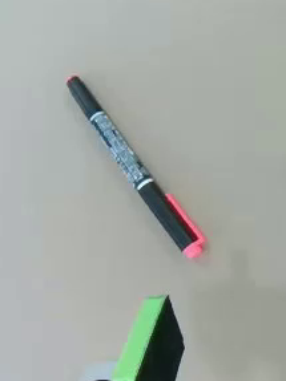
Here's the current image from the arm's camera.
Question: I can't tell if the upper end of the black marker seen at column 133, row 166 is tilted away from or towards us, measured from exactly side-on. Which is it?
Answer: Away.

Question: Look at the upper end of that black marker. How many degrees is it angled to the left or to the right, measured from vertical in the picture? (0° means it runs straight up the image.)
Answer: 37 degrees left.

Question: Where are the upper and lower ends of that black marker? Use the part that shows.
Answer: column 69, row 77 and column 200, row 253

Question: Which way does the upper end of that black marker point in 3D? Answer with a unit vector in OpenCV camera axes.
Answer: (-0.57, -0.75, 0.33)

